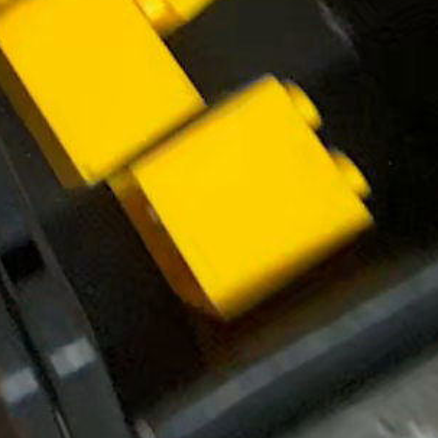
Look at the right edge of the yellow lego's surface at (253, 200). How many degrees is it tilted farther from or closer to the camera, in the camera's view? 19 degrees farther
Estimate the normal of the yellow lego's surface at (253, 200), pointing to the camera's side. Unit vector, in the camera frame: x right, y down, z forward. (0.30, 0.00, -0.96)
